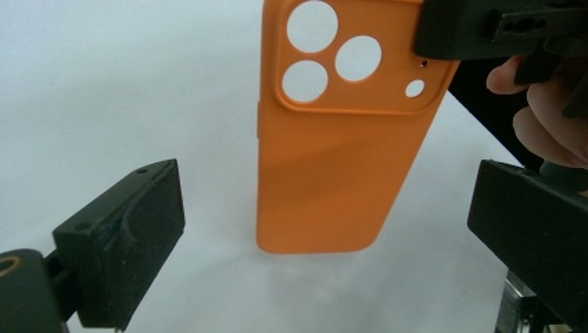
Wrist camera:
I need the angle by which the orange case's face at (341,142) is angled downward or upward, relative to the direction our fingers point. down by 27°
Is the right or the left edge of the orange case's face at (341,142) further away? right
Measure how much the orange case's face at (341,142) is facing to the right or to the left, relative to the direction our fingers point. right by 7°
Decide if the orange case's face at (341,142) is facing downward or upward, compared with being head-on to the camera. down
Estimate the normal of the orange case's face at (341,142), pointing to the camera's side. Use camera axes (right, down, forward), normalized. [0.10, 0.69, -0.71]
